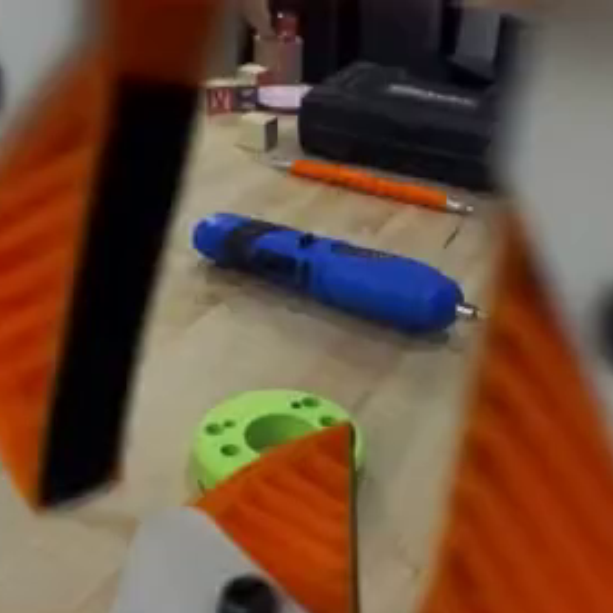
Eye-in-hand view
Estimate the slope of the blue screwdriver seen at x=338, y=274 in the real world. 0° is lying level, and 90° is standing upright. 1 degree
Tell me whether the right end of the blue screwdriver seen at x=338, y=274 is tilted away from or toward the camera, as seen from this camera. toward the camera
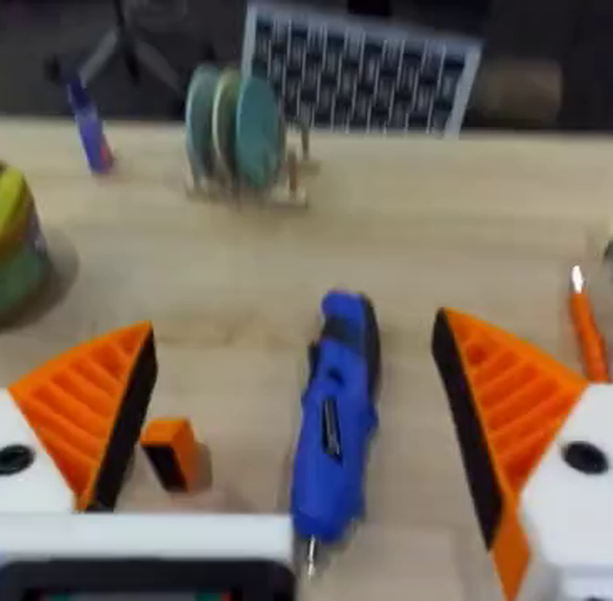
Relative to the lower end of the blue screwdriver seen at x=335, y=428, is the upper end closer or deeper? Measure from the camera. deeper
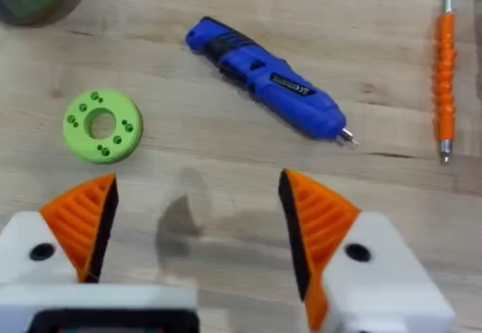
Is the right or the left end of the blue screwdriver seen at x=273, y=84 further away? the left end
